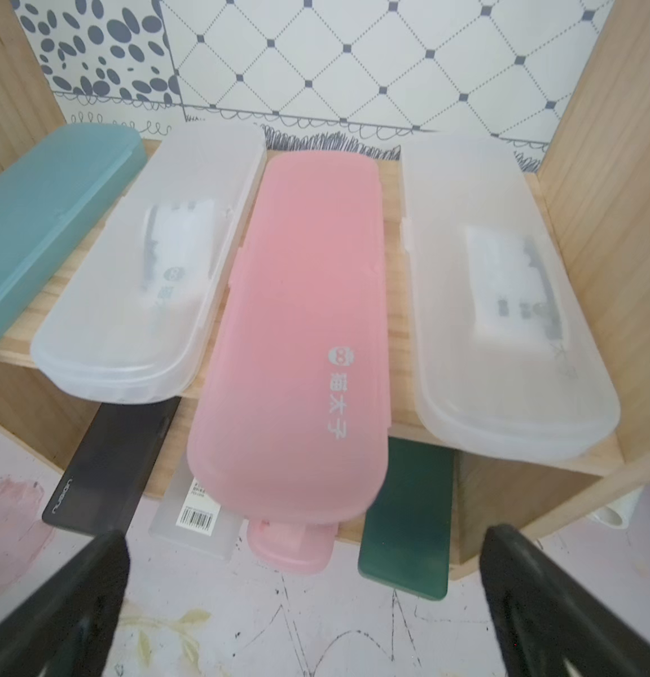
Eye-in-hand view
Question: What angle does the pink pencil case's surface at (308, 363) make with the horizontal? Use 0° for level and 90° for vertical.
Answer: 3°.

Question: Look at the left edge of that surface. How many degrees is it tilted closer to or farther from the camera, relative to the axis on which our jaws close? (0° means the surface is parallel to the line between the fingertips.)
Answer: Farther by 3°.

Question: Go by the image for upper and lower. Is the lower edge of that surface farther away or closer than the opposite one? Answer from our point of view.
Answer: Closer.

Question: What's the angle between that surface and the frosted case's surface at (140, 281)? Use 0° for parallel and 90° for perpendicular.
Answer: 4°.

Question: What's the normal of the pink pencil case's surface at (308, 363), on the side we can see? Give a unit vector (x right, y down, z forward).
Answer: (-0.01, -0.64, -0.77)

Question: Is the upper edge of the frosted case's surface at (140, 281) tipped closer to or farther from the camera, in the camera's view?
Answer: Farther.

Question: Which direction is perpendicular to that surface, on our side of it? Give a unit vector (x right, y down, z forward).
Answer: (0.02, -0.60, -0.80)

